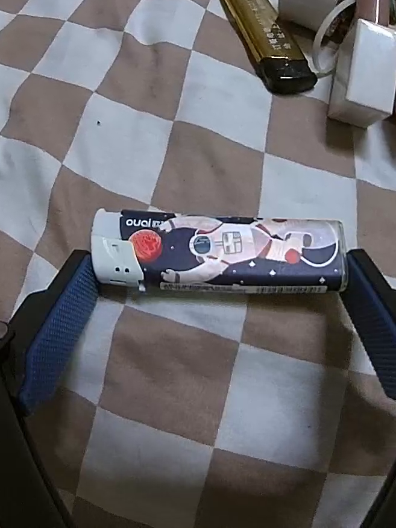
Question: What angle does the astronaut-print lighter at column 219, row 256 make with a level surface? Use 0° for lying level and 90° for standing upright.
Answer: 0 degrees

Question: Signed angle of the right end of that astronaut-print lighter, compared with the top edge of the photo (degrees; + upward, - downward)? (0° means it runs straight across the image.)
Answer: -3

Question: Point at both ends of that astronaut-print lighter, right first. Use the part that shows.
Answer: column 348, row 258 and column 90, row 246

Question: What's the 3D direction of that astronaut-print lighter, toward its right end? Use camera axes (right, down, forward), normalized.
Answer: [1.00, 0.05, -0.03]

